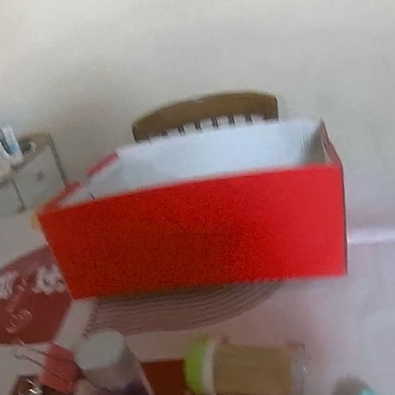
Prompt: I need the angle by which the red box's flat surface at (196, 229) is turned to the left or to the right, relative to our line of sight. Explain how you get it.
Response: Normal (right, down, forward): x=-0.18, y=0.42, z=-0.89
Result: left by 12°

